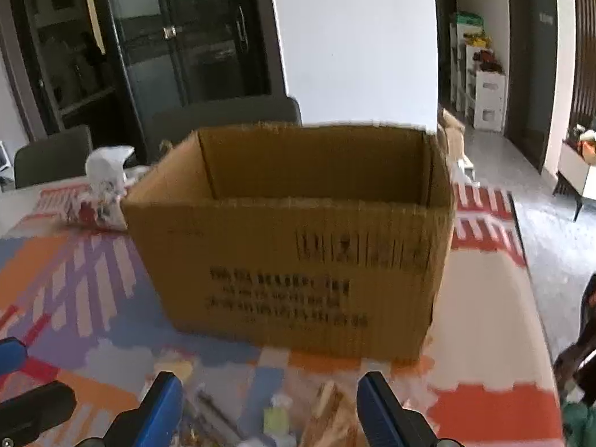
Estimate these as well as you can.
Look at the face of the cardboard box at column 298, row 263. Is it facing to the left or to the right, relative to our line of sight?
Left.
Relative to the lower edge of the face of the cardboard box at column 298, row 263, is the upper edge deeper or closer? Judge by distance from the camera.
Closer.
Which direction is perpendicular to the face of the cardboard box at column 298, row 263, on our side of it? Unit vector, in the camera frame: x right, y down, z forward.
x=-0.23, y=0.57, z=-0.79
